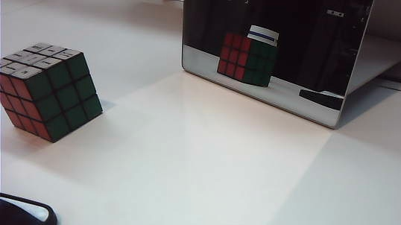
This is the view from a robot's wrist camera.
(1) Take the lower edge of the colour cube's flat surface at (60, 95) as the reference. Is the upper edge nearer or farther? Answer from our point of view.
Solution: Nearer.
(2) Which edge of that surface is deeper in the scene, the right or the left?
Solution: Right.
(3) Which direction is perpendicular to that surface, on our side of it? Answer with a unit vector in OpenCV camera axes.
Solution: x=0.80, y=0.22, z=-0.56
